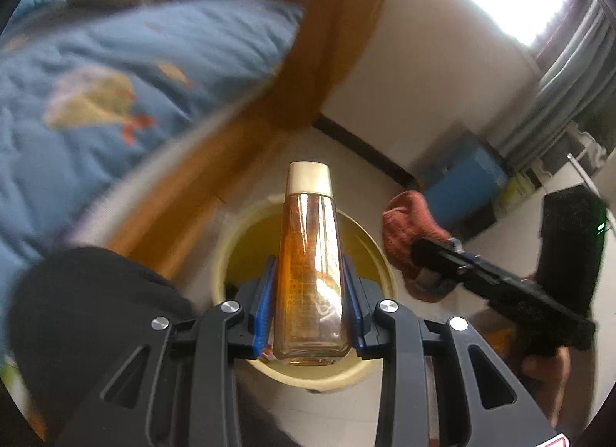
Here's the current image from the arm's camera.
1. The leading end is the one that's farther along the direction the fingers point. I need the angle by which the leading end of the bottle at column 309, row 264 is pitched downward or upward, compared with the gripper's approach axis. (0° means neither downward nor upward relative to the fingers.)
Upward by 30 degrees
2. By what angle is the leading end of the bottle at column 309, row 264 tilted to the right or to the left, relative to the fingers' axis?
0 degrees
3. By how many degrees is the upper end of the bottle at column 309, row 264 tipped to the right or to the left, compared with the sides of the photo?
To the left by 1 degree
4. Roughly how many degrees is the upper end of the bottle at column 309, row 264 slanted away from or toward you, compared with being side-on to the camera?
Away from me by 37 degrees
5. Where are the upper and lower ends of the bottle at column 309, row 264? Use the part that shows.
column 308, row 161 and column 310, row 365
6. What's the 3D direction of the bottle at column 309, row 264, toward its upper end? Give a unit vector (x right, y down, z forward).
(0.00, -0.77, 0.64)
